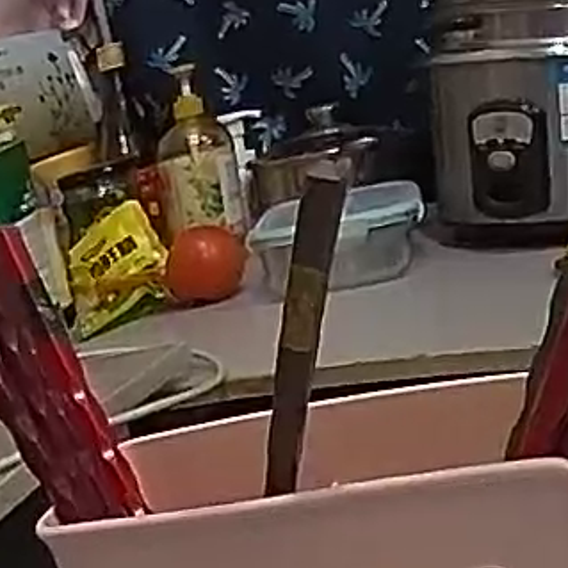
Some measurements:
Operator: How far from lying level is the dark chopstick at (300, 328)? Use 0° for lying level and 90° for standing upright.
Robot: 59°
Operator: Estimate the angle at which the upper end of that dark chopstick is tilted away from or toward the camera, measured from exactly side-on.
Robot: toward the camera by 39°
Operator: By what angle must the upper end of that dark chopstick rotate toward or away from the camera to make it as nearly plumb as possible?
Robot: turn it away from the camera by 27°
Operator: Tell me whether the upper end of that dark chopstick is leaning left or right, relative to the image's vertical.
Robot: right
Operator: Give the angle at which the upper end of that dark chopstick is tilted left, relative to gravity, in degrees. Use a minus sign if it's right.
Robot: -17
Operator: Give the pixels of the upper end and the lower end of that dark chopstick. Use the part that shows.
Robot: (331, 161) and (278, 496)
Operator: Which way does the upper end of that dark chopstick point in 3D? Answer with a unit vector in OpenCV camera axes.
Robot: x=0.09, y=-0.81, z=-0.58
